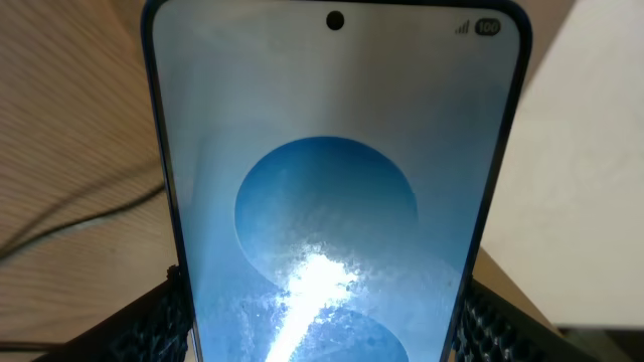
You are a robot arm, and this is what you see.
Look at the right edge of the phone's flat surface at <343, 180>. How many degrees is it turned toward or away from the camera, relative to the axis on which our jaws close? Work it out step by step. Normal (right, down, forward): x=-0.04, y=0.36, z=-0.93
Line between the fingertips: x=1.00, y=0.01, z=-0.01
Result: Toward by 2°.
